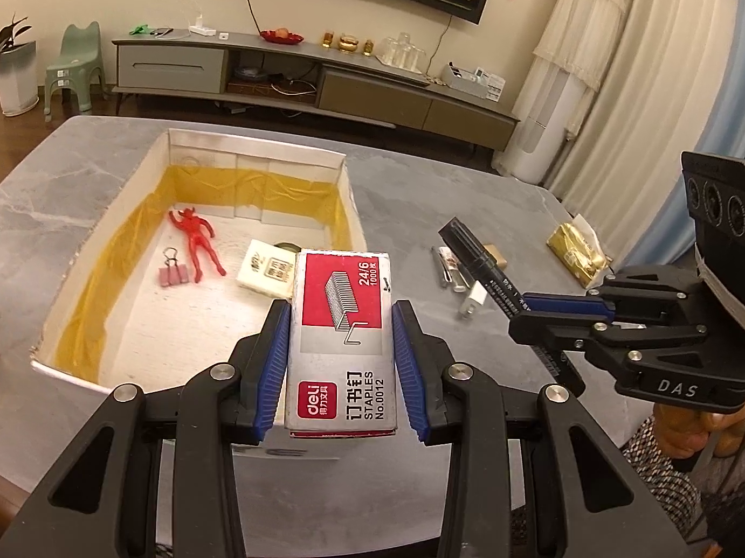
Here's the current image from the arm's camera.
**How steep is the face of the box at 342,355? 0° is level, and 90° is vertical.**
20 deg.

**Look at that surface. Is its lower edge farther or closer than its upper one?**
Closer.

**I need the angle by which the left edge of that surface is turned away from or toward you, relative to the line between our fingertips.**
Toward me by 5 deg.

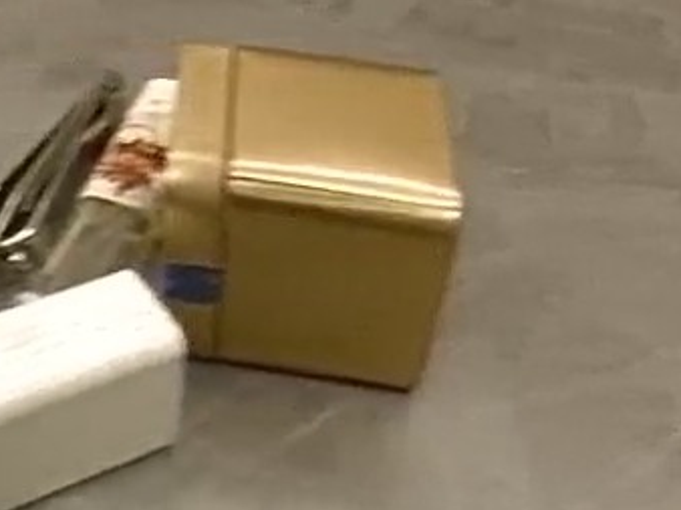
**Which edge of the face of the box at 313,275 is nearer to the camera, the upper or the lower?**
The upper edge.

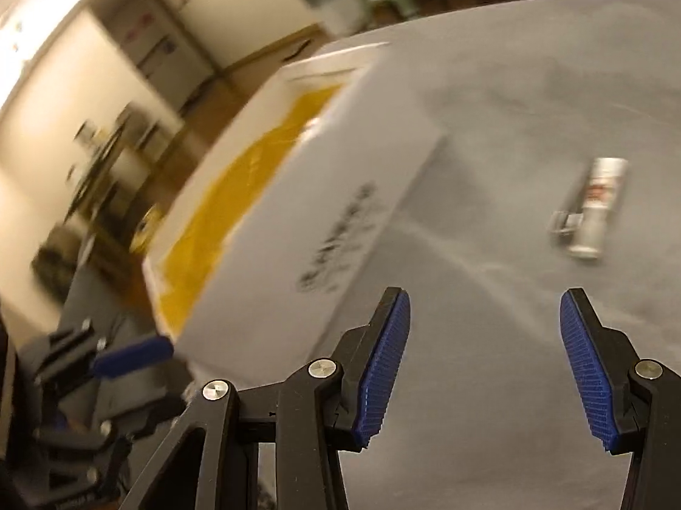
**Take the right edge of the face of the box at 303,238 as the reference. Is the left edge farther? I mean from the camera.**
No.

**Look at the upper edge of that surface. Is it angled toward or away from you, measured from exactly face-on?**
Toward me.

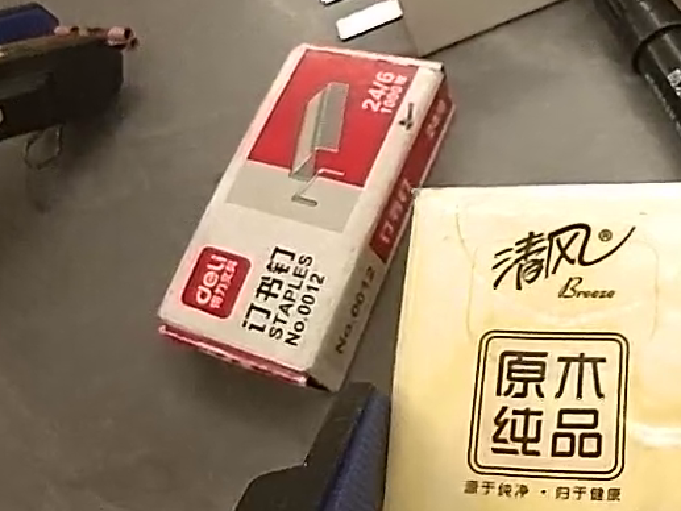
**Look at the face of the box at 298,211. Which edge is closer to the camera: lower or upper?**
The lower edge.

